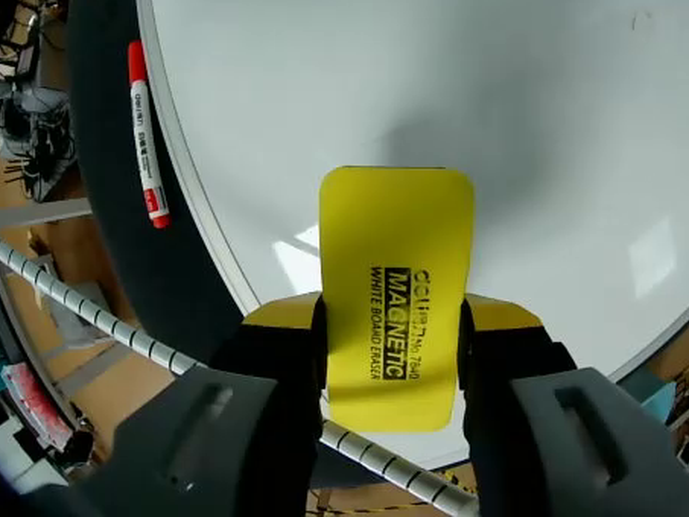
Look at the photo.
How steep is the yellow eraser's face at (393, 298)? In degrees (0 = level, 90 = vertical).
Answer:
6°
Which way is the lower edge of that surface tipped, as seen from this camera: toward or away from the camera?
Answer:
Away from the camera
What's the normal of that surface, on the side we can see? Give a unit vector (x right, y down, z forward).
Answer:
(-0.13, 0.21, -0.97)
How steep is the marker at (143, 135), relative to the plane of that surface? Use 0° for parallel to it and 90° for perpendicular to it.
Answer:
4°
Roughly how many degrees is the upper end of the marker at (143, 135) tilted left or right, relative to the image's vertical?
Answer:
Left by 8°
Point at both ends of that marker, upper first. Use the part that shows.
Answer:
(137, 41) and (163, 227)
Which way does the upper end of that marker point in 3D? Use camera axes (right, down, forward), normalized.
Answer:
(-0.30, -0.92, -0.23)
